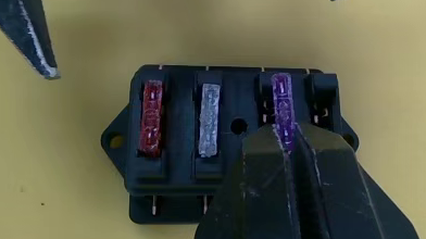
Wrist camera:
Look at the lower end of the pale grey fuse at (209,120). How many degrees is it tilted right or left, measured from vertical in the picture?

3° left

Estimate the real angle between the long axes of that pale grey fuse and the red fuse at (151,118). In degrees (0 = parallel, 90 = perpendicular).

5°

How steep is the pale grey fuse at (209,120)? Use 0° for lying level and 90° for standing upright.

1°

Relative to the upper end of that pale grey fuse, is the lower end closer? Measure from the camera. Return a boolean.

True

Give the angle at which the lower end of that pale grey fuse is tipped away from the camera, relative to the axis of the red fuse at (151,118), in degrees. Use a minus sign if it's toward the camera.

5

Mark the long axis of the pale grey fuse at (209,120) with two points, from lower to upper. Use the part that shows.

(207,157) and (211,84)

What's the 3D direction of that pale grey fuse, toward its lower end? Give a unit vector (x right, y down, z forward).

[-0.05, 0.97, -0.26]

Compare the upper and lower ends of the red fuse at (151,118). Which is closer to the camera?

Lower

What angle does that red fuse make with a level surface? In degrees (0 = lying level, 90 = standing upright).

5°

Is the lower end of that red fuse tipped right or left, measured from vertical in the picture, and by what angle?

4° left

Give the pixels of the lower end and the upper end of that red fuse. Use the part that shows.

(149,156) and (154,80)

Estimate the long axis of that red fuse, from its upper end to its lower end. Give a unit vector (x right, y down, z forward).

[-0.01, 0.94, -0.33]

